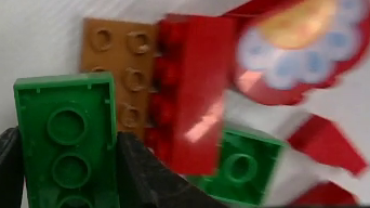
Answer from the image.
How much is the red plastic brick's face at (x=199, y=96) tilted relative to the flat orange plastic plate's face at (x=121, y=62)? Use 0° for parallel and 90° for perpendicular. 5°
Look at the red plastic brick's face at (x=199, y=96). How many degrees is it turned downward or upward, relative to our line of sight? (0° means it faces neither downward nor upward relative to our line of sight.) 14° down
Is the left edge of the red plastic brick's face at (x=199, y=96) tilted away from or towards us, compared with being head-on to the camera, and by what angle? 20° towards
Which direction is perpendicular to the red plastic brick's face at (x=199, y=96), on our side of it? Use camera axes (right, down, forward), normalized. x=0.31, y=0.24, z=-0.92
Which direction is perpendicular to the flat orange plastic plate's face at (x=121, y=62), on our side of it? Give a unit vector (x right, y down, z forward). x=0.23, y=0.20, z=-0.95
